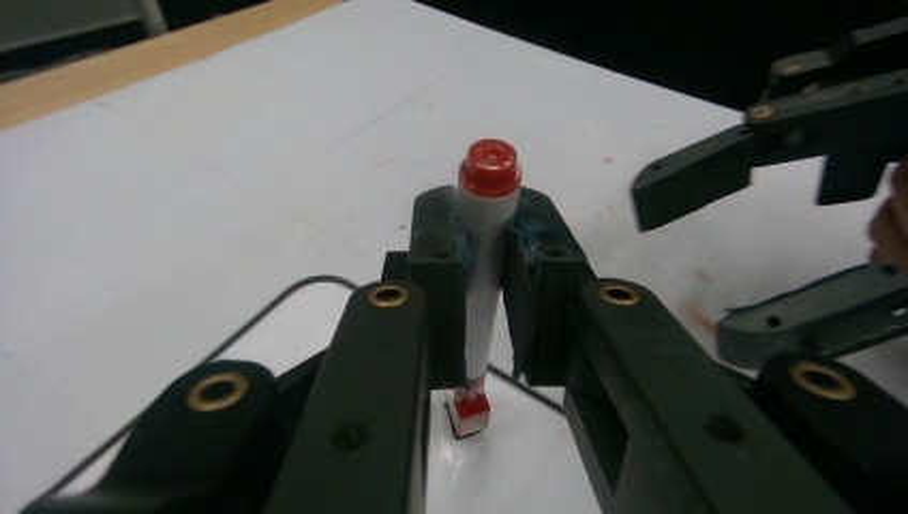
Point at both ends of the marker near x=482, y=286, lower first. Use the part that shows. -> x=472, y=437 and x=491, y=139
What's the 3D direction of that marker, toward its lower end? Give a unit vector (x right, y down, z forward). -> (-0.01, 0.80, 0.60)
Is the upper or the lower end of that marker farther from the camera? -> the lower end
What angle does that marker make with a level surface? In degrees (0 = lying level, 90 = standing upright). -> 79 degrees
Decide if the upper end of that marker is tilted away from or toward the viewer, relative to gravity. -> away from the viewer
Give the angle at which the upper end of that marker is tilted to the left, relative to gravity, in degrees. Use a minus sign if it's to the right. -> 6
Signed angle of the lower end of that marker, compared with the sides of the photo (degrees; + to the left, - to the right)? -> 4
